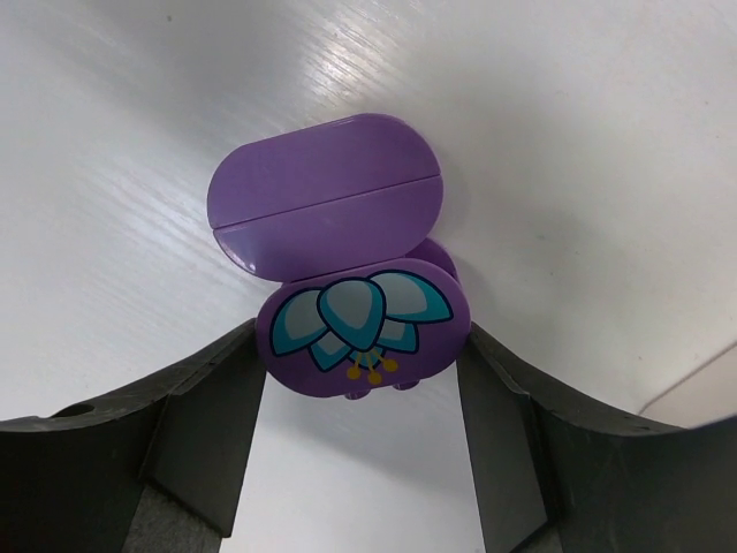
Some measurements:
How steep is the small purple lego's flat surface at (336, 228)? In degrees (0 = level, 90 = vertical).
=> 1 degree
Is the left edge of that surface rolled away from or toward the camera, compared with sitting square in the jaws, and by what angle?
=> 1 degree away
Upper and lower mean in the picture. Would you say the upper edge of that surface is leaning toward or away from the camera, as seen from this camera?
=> toward
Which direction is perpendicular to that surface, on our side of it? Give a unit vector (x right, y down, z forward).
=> [-0.05, 0.34, -0.94]
